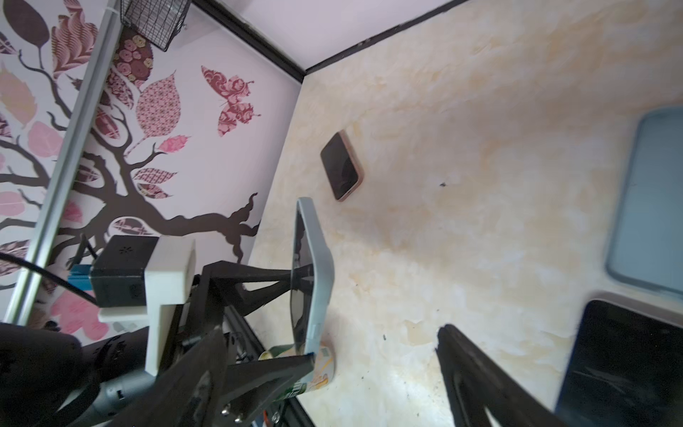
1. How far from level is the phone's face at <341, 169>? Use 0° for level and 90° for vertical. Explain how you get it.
Normal (right, down, forward): x=-0.70, y=-0.23, z=-0.68
Up: x=-0.70, y=-0.24, z=-0.68
Result: 1 degree
